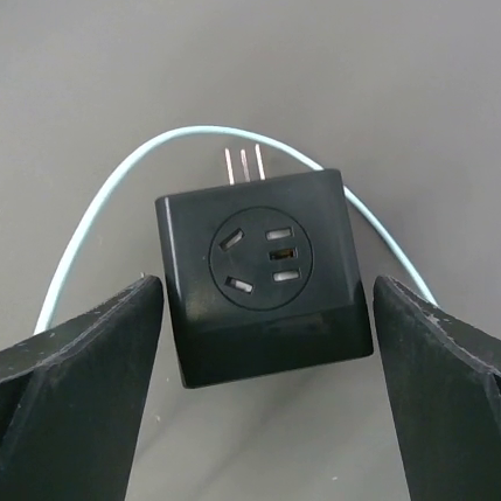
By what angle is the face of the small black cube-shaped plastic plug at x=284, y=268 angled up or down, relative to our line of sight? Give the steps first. Normal (right, down, forward): [-0.02, -0.09, -1.00]
Result: Up by 3 degrees
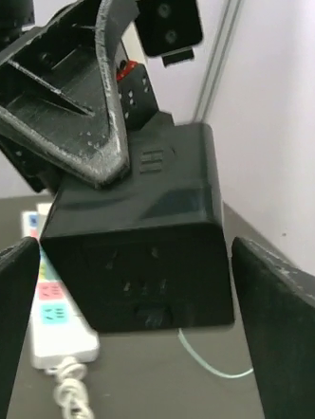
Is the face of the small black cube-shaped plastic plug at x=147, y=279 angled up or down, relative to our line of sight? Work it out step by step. Normal (right, down, forward): [-0.07, 0.64, -0.76]
Result: Down
